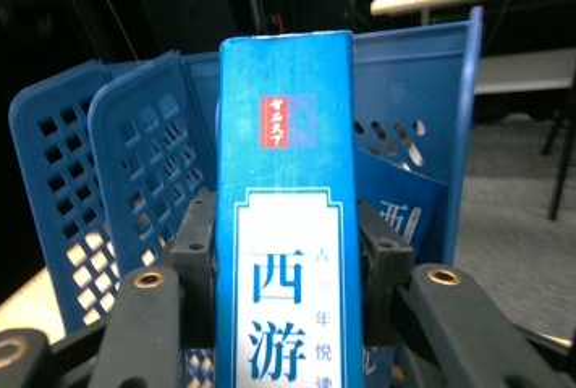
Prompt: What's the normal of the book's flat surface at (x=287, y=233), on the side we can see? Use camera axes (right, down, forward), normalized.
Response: (0.01, -0.13, -0.99)

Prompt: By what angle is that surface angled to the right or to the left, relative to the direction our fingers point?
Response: left by 7 degrees

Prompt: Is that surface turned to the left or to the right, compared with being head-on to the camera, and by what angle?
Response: right by 1 degree

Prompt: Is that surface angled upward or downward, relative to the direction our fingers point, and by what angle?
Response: up by 25 degrees

